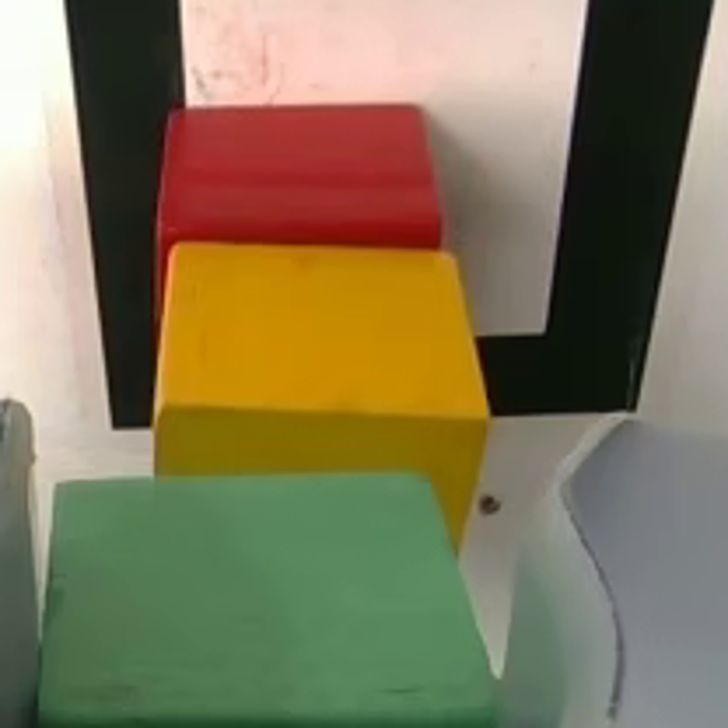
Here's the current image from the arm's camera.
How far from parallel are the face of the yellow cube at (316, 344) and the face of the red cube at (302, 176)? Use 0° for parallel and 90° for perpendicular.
2 deg
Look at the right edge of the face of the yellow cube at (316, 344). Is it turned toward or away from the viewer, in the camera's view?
away from the viewer
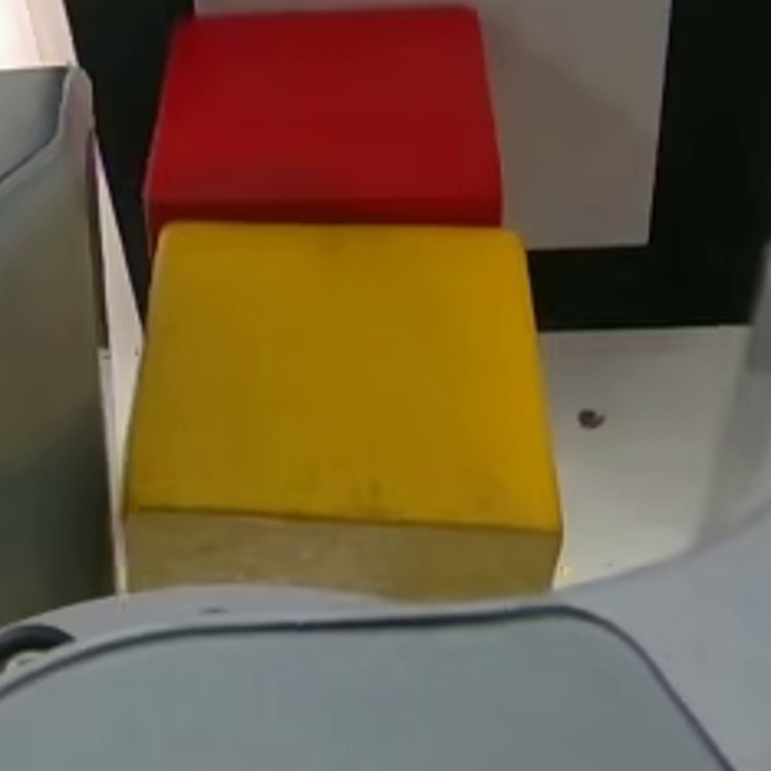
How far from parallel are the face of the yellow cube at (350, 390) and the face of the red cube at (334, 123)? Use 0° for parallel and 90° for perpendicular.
5 deg
